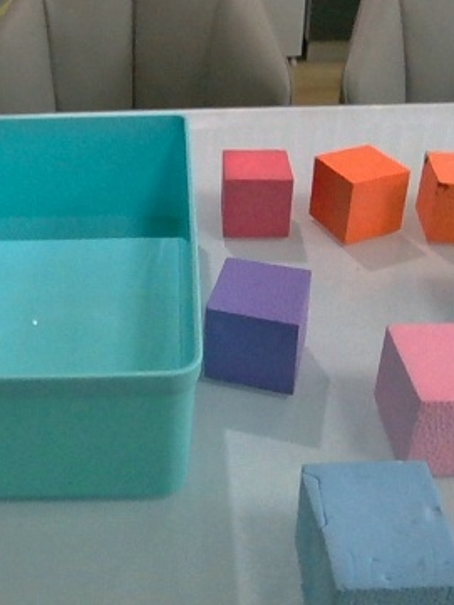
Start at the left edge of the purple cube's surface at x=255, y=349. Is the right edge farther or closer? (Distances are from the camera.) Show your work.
Normal (right, down, forward): x=-0.23, y=0.60, z=-0.76
Result: Closer.
